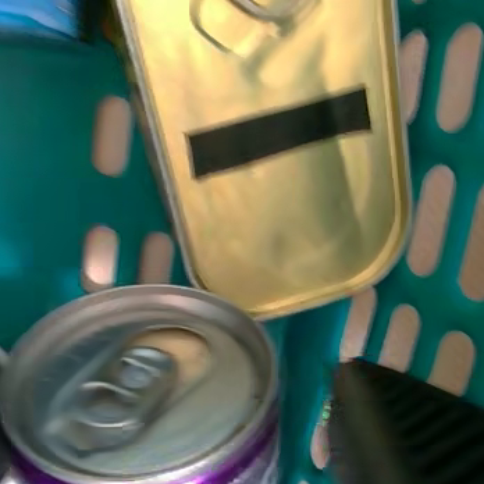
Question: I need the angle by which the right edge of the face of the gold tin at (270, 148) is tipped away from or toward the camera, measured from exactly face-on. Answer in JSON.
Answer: {"direction": "away", "degrees": 18}

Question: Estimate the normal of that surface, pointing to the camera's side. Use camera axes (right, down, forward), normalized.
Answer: [0.26, 0.19, -0.95]

